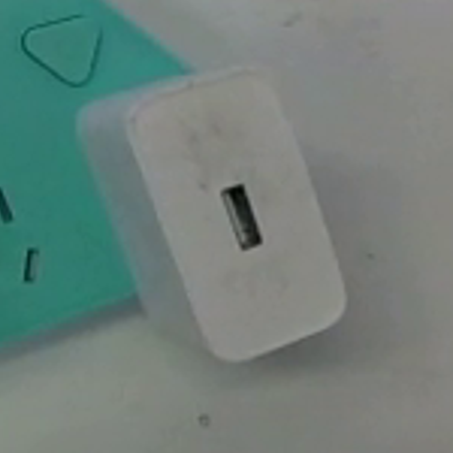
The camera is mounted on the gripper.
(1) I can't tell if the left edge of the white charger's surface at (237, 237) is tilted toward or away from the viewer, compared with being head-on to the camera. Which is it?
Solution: toward
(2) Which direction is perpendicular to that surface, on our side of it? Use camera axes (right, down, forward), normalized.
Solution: x=0.28, y=0.01, z=-0.96
